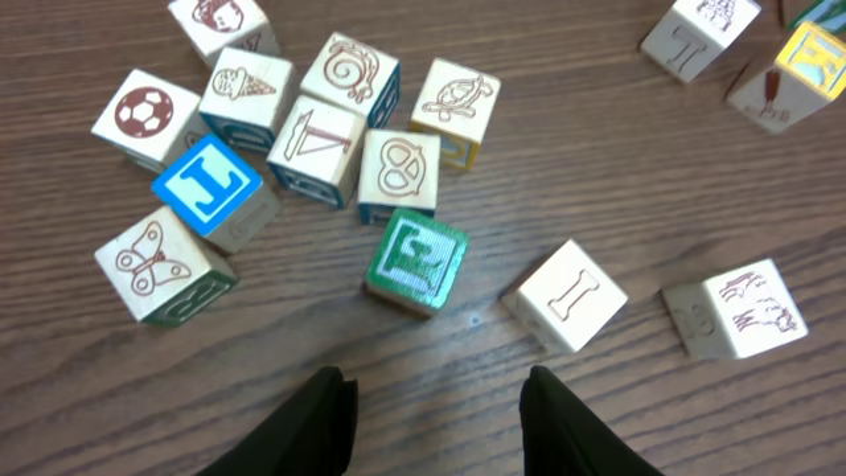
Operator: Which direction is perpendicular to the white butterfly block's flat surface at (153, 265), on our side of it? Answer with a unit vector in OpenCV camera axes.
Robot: [0.04, -0.22, -0.97]
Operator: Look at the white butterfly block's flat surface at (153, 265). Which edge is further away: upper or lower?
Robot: The upper edge
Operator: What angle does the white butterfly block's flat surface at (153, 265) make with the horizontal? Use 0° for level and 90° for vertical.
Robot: 2 deg
